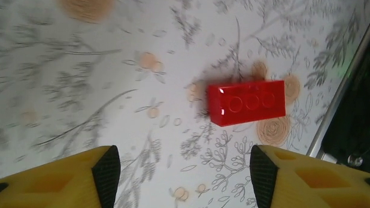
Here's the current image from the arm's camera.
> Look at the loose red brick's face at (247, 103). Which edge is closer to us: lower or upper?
upper
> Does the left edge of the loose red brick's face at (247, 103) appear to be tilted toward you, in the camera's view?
yes
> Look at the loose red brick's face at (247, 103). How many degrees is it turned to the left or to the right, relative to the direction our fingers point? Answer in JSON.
{"direction": "right", "degrees": 19}
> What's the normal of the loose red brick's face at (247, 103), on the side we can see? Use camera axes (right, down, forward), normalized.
[0.32, 0.19, -0.93]
